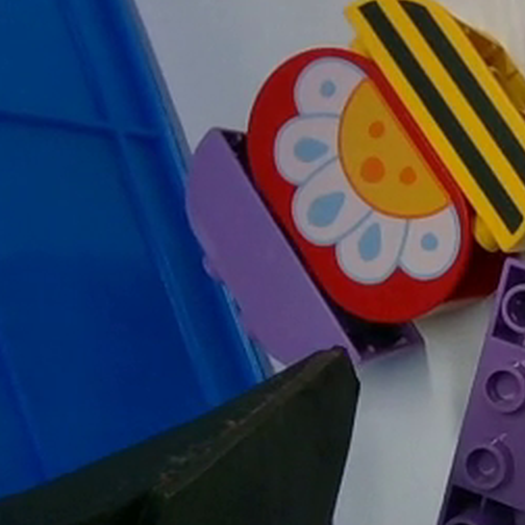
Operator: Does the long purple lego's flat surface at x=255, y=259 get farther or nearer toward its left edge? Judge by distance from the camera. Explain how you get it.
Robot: Normal (right, down, forward): (-0.61, 0.04, -0.79)
Result: farther
